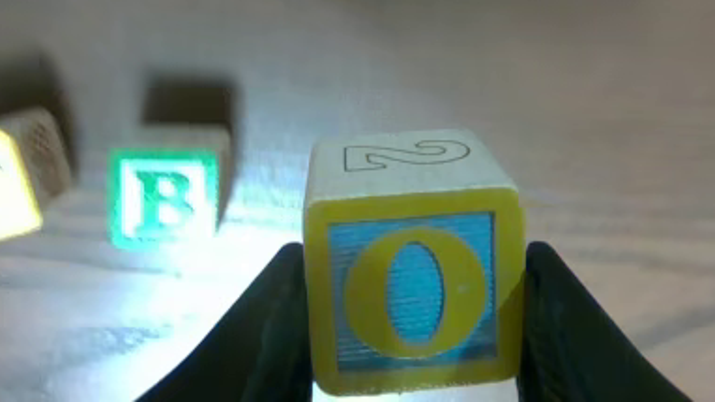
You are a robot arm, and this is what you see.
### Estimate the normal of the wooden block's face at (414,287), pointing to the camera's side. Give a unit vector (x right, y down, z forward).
[0.02, 0.26, -0.96]

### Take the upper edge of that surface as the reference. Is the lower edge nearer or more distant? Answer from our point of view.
more distant

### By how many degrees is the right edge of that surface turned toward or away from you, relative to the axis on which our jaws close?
away by 5°

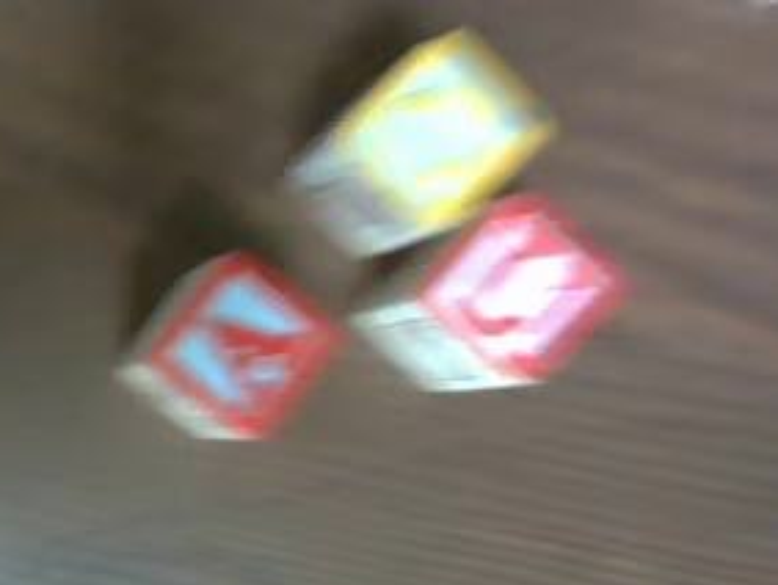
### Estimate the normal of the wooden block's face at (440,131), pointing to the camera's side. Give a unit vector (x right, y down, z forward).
[0.43, -0.13, -0.89]

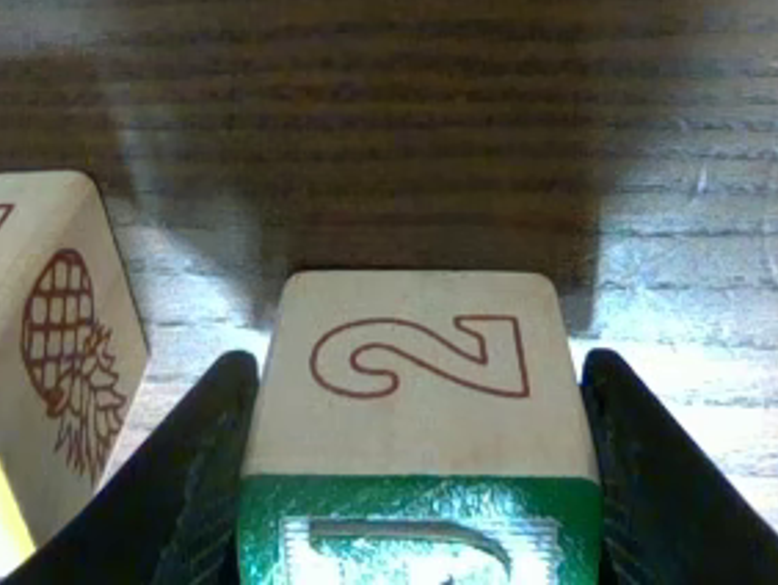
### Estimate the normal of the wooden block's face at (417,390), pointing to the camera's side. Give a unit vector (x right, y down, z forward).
[-0.02, -0.81, -0.59]

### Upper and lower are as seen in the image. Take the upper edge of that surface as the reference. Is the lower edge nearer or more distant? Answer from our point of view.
nearer

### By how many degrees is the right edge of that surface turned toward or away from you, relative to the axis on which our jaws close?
toward by 1°

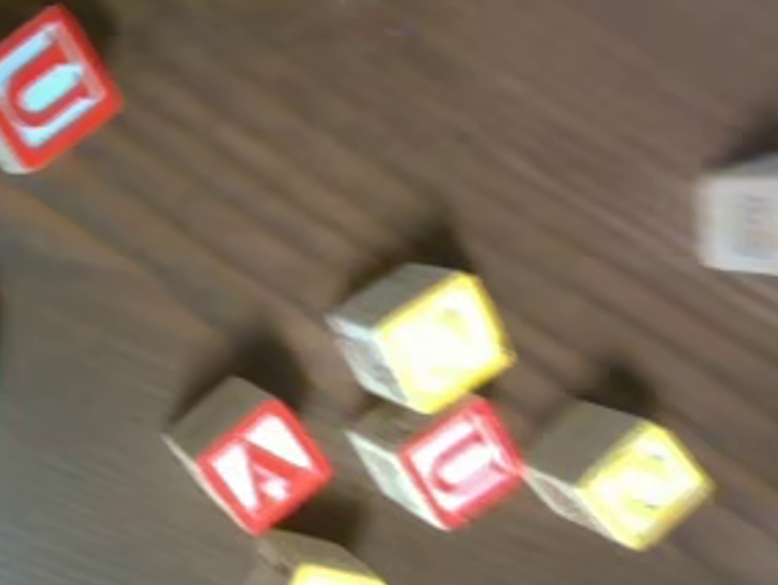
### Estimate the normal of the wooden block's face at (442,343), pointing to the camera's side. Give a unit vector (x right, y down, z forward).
[0.48, 0.12, -0.87]

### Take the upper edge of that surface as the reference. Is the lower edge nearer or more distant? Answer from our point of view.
more distant

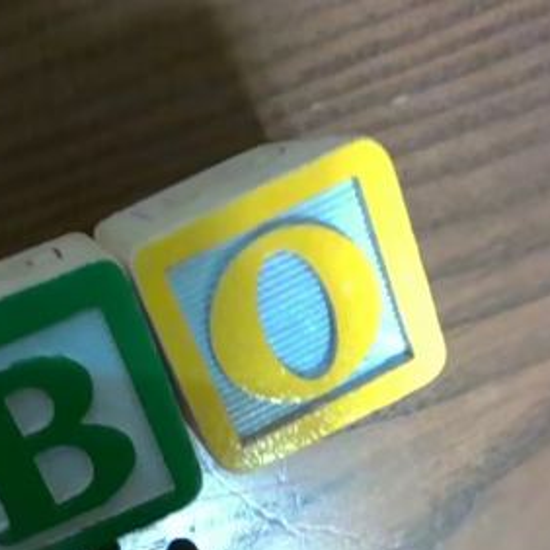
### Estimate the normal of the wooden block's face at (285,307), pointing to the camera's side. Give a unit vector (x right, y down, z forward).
[0.38, 0.15, -0.91]

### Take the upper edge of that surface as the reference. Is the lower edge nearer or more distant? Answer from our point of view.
more distant

